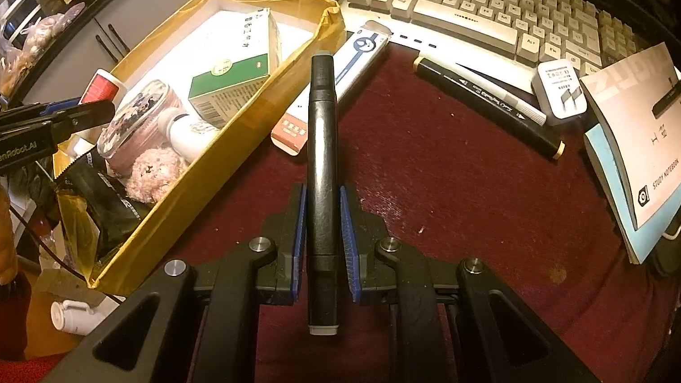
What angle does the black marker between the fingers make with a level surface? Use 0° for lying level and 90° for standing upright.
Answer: 6 degrees
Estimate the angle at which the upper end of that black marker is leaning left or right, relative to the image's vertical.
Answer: 0 degrees
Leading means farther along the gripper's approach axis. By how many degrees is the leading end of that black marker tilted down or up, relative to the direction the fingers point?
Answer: up by 46 degrees
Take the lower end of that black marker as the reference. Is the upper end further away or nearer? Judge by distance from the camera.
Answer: further away
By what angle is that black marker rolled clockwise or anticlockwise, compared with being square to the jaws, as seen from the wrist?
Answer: 0 degrees
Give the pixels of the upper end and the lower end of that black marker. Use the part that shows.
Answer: 322,51 and 322,335
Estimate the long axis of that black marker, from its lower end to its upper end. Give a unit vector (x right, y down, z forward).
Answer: x=-0.02, y=-0.97, z=0.24
